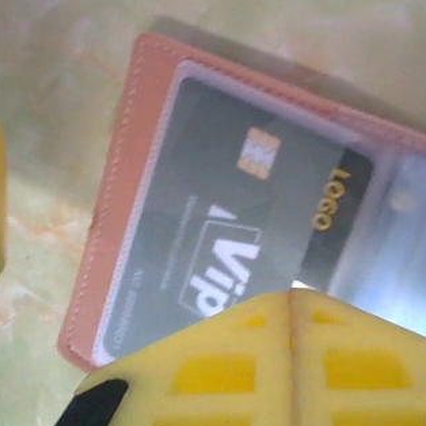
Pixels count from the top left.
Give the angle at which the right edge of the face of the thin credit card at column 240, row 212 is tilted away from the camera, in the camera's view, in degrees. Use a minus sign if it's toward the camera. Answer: -28
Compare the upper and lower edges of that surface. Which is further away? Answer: lower
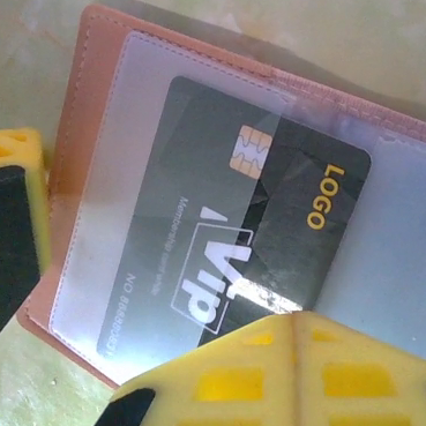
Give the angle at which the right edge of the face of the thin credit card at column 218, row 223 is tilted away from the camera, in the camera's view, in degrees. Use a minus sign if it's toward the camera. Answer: -28
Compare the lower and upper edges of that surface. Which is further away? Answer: lower
